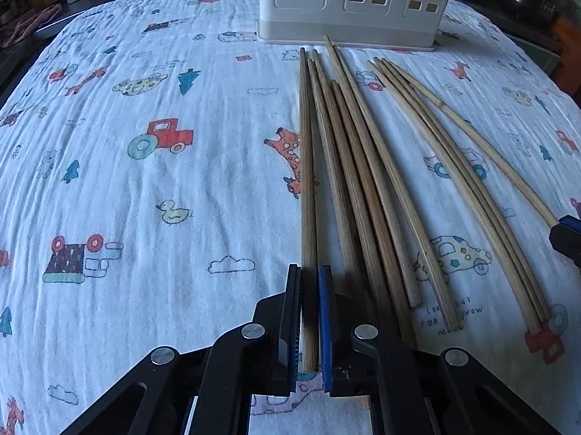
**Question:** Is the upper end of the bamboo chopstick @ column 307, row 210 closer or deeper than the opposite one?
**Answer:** deeper

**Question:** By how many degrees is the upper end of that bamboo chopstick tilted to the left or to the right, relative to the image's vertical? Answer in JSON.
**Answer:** {"direction": "left", "degrees": 1}

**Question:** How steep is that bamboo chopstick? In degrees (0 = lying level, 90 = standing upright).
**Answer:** 0 deg

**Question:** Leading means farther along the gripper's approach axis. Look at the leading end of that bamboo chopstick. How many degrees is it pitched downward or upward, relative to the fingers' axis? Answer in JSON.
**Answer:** {"direction": "up", "degrees": 42}

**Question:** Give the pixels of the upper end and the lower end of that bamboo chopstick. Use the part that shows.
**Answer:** column 304, row 48 and column 312, row 371

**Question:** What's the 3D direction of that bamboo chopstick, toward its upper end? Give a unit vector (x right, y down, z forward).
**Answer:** [0.01, -0.87, 0.49]

